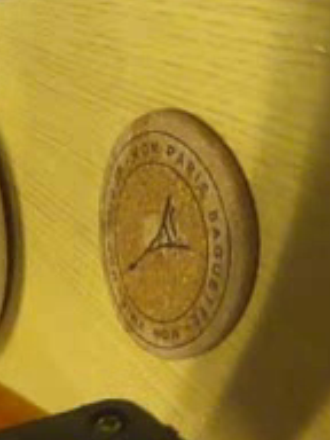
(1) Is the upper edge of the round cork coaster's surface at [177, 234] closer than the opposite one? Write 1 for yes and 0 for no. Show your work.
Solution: Normal (right, down, forward): x=-0.86, y=0.17, z=-0.48
Result: 1
